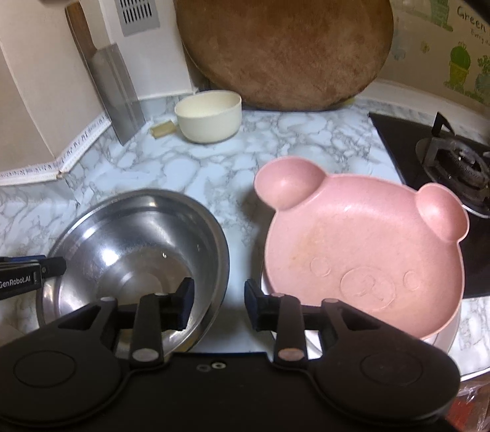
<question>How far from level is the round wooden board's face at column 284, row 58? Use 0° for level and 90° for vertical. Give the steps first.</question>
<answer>Normal (right, down, forward): [-0.02, 0.78, -0.62]
Up: [-0.06, -0.66, -0.75]
Result: 87°</answer>
